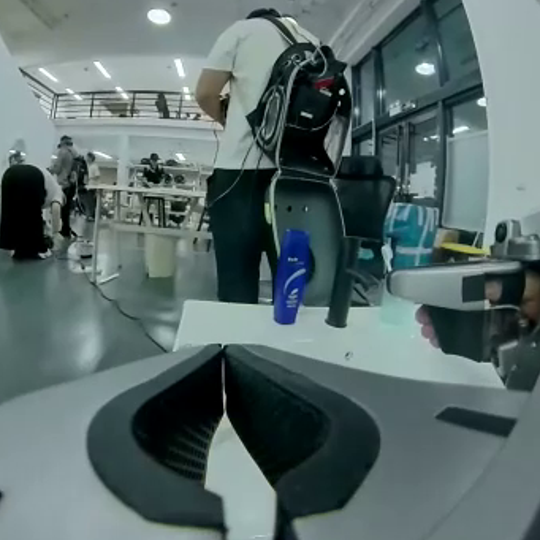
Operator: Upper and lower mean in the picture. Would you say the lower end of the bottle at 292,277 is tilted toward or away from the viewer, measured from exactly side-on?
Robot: away from the viewer
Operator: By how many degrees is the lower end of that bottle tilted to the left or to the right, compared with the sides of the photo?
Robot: 8° to the left
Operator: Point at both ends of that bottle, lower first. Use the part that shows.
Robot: 284,325 and 297,229
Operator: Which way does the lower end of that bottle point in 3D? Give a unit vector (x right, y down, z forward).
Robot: x=-0.11, y=0.96, z=0.26
